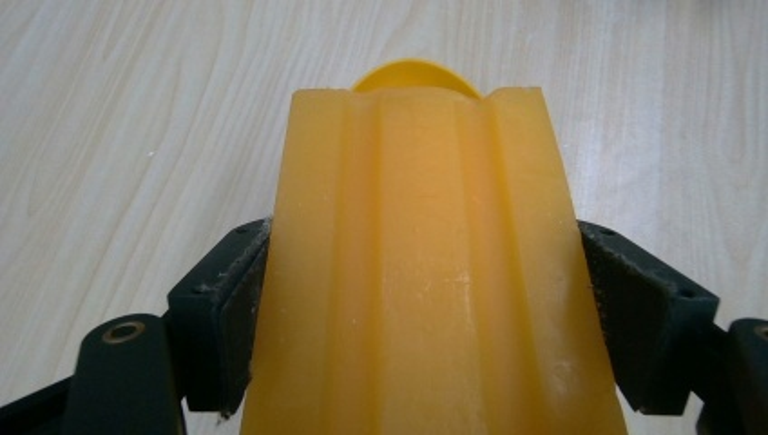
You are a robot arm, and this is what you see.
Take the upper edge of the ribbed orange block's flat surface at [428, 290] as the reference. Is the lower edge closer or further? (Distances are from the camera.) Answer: closer
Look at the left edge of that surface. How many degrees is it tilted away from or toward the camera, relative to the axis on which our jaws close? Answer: away from the camera by 1°
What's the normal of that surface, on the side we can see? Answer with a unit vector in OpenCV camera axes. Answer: (-0.01, -0.39, -0.92)
